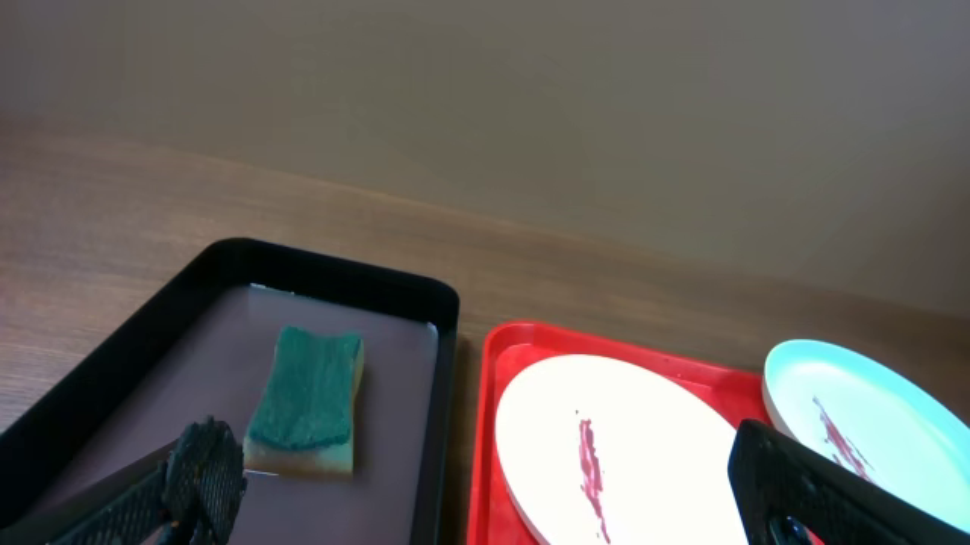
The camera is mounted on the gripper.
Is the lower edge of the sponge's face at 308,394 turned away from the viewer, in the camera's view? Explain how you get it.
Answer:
Normal (right, down, forward): [0.19, -0.82, -0.54]
Result: no
